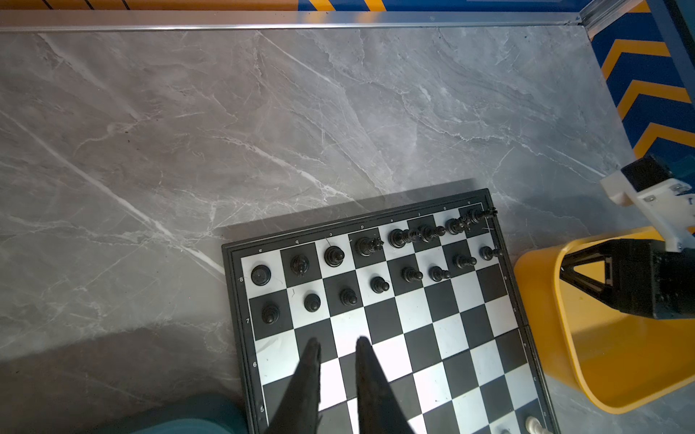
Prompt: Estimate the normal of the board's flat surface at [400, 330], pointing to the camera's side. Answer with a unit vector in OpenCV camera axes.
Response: x=0.26, y=-0.17, z=-0.95

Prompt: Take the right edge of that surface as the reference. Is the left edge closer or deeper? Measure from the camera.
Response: Closer.

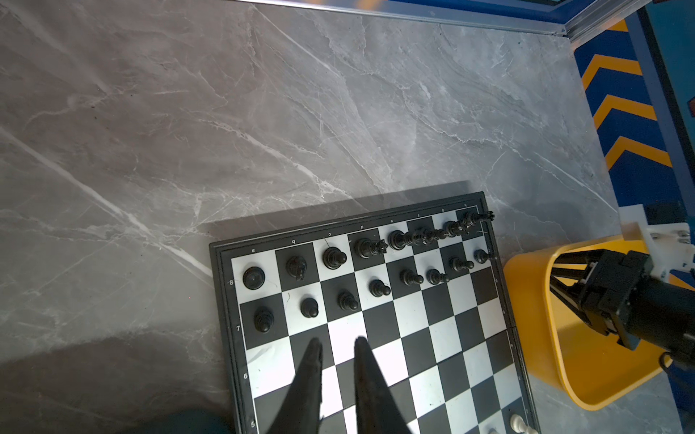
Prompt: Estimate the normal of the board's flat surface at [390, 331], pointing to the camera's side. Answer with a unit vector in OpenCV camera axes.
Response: x=0.36, y=-0.14, z=-0.92

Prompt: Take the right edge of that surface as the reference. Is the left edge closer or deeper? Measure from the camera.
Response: Closer.

